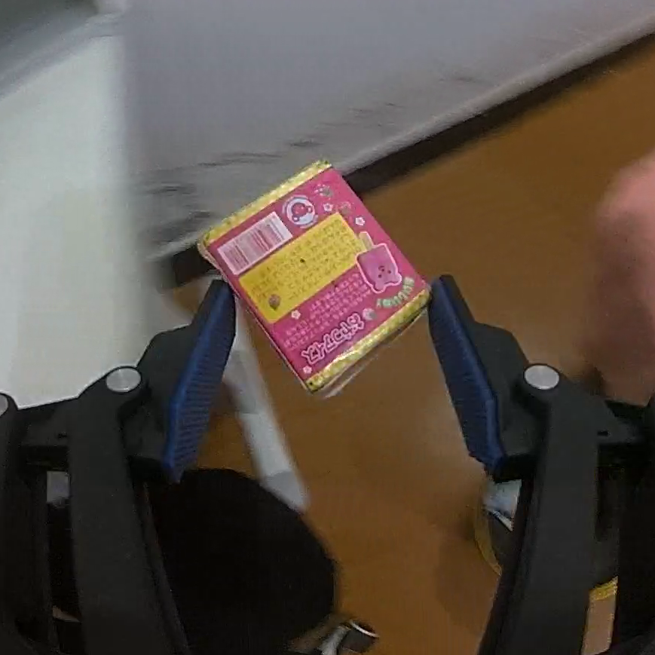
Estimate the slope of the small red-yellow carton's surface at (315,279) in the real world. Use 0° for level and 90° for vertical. 29°
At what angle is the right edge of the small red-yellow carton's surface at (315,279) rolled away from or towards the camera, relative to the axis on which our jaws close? away by 11°
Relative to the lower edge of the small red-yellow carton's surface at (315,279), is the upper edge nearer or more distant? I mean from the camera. more distant
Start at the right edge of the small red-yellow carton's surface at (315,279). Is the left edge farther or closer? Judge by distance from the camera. closer
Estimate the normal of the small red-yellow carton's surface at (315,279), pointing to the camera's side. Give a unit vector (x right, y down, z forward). (0.18, -0.14, -0.97)
